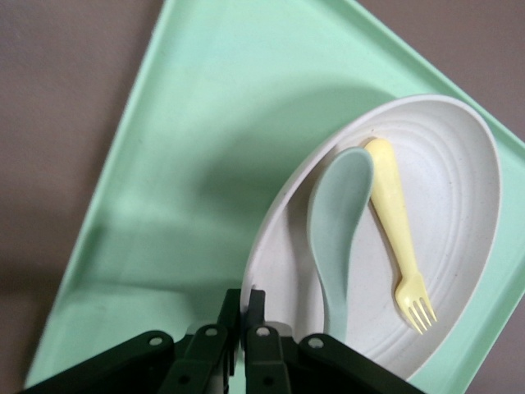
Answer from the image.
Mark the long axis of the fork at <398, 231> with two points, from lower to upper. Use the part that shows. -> <421, 333> and <376, 138>
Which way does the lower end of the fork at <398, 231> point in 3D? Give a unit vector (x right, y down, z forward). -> (0.37, 0.82, 0.43)
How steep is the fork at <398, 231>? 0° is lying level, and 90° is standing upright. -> 3°
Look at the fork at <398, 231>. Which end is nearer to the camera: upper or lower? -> upper
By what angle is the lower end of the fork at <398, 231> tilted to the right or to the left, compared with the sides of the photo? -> right by 13°
